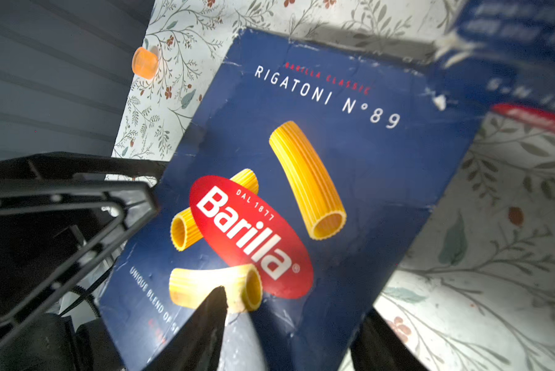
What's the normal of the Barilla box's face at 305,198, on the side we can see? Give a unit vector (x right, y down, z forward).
x=-0.45, y=-0.25, z=-0.86
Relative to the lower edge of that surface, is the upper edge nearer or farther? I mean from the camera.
Farther.
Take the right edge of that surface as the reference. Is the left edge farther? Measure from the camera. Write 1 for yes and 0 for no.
1
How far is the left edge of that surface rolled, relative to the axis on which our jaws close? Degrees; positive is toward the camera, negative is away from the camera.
-24
